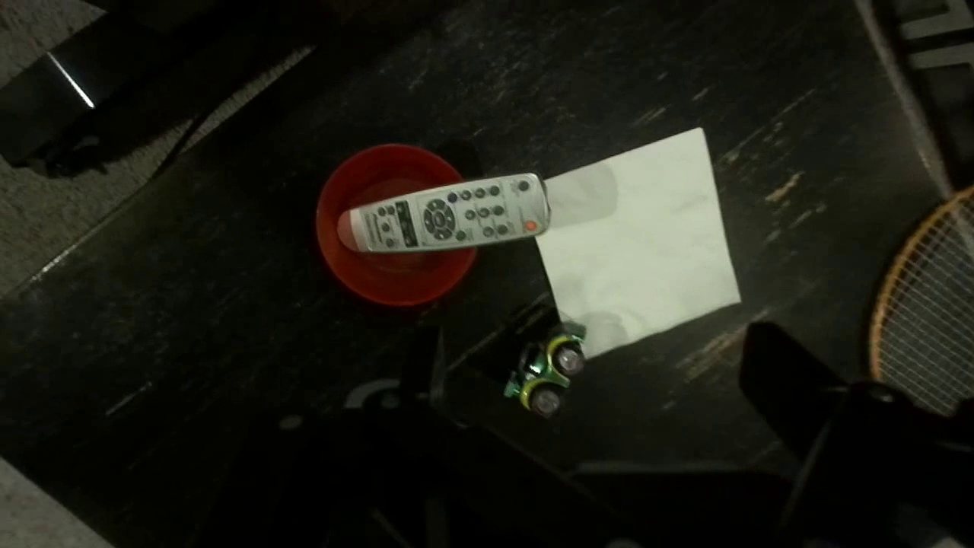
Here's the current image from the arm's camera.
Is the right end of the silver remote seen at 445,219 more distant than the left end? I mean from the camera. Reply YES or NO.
NO
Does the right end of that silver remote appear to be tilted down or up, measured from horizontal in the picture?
up
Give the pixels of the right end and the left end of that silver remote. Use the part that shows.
549,202 and 338,237
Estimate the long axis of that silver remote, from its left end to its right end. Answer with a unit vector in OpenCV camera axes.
(0.95, -0.12, -0.30)
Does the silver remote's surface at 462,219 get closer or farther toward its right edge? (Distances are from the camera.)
closer
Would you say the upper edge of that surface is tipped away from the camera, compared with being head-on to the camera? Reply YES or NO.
NO
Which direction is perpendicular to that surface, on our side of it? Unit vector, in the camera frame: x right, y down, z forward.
(-0.23, 0.32, -0.92)
